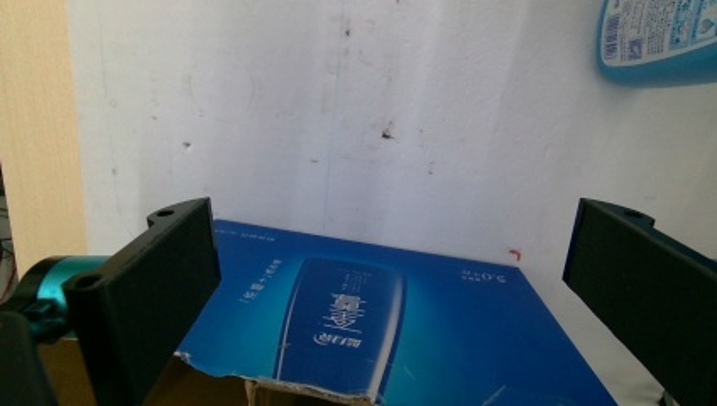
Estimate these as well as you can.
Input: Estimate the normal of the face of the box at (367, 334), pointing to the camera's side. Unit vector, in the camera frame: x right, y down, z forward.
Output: x=0.14, y=-0.96, z=-0.26
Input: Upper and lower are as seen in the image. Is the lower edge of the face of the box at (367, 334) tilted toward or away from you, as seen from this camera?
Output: toward
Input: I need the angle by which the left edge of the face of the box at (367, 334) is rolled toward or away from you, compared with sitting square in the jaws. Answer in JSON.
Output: {"direction": "toward", "degrees": 8}
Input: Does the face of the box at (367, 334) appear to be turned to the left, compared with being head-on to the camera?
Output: no
